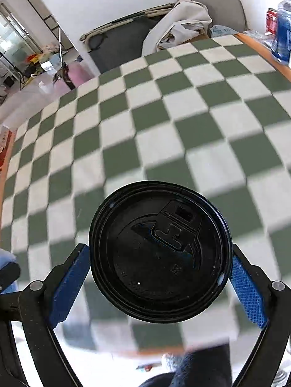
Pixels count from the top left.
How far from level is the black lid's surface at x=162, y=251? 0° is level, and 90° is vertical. 10°
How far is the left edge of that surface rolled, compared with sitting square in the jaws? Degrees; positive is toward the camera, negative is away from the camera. -7
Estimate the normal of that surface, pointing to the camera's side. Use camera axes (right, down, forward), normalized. x=-0.18, y=-0.27, z=-0.95
